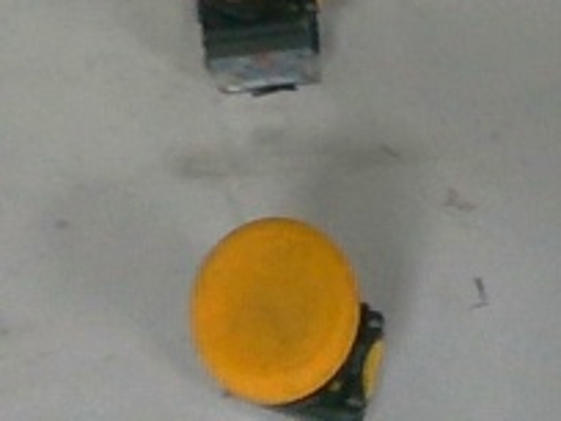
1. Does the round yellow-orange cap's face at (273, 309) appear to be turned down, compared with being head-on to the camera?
No
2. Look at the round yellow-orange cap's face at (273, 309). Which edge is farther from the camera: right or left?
Left
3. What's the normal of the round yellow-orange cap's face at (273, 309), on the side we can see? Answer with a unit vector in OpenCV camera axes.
(-0.18, -0.36, -0.92)
